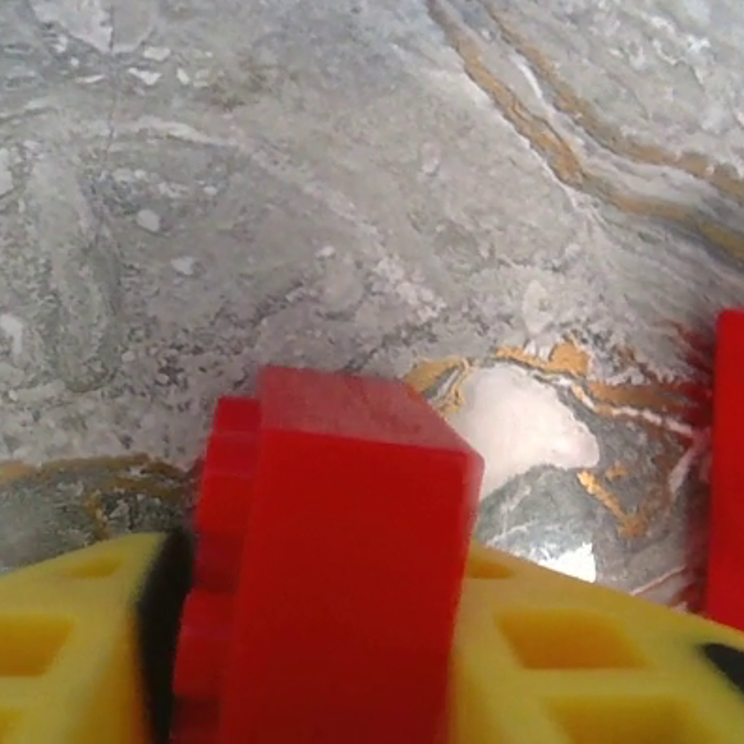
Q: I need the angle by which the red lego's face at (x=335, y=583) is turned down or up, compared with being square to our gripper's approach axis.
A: up by 19 deg
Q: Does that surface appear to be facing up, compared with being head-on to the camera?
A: no
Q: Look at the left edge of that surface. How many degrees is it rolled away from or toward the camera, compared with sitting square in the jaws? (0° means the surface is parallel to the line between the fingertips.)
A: toward by 1 deg
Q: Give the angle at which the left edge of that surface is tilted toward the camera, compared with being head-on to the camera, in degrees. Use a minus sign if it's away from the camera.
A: 5
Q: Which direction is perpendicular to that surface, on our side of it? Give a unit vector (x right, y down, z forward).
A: x=0.13, y=0.22, z=-0.97
